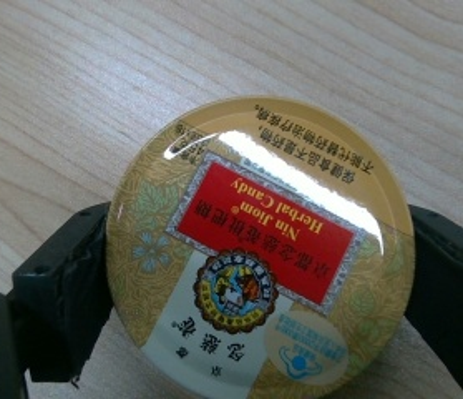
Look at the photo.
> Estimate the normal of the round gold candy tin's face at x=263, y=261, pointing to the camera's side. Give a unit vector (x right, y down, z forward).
x=0.00, y=-0.07, z=-1.00
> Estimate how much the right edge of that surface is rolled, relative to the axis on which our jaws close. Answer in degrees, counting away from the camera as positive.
-2
